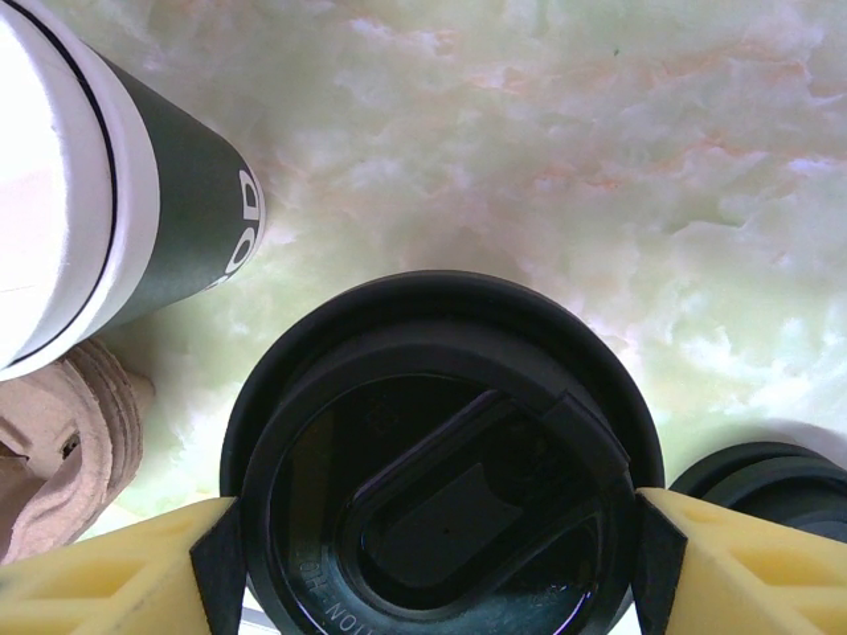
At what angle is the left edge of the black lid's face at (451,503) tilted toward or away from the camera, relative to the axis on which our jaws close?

3 degrees away from the camera

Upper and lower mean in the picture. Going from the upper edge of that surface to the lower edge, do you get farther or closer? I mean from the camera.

Farther

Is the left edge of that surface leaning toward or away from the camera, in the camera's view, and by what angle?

1 degree away from the camera

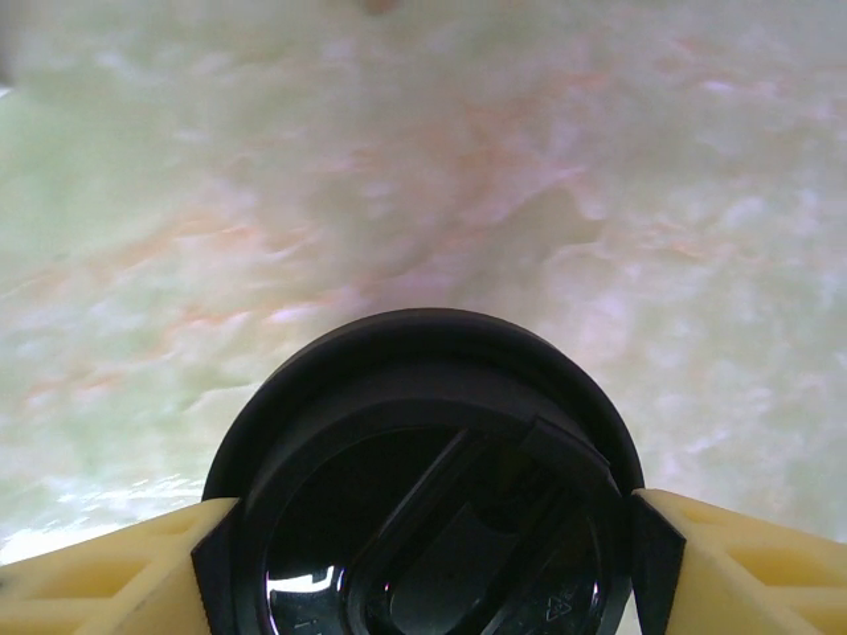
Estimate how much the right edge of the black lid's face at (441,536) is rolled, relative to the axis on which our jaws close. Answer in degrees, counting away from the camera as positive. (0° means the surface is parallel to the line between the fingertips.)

3

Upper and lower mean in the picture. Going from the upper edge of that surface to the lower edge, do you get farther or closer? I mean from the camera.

Farther

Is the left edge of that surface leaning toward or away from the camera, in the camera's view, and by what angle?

5 degrees toward the camera

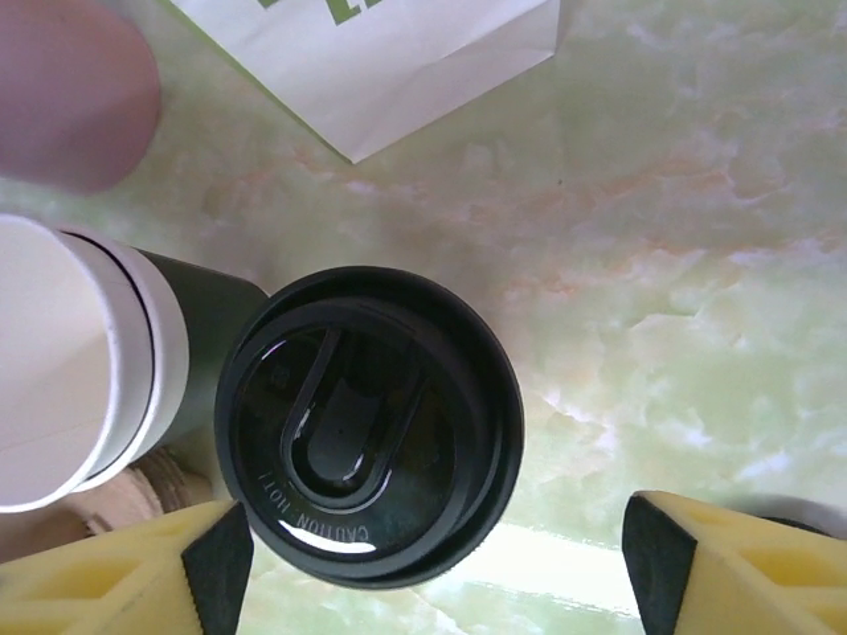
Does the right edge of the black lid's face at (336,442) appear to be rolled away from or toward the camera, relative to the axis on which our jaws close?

Toward the camera

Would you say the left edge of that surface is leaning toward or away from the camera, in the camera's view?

Away from the camera

